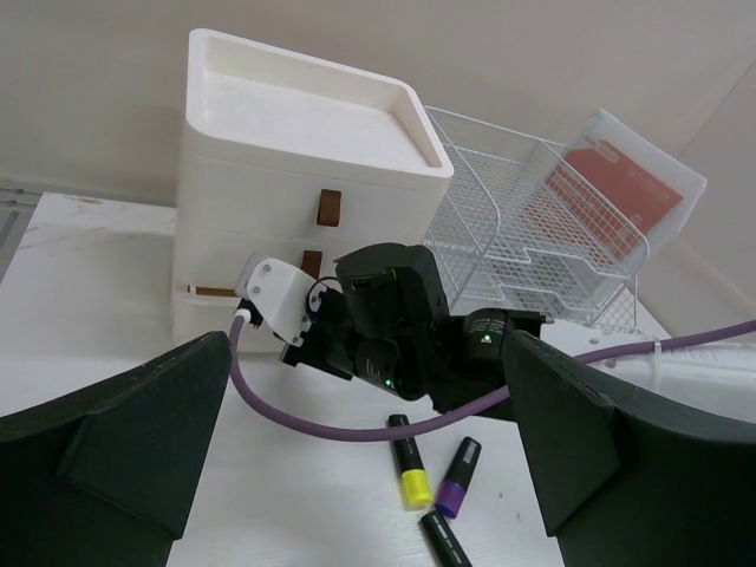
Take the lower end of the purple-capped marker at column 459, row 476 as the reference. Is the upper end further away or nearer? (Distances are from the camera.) further away
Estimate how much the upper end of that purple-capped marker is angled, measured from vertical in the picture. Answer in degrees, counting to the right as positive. 21
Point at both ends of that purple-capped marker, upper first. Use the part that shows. column 473, row 438 and column 444, row 514
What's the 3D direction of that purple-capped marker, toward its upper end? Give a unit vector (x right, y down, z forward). (0.43, -0.44, 0.79)
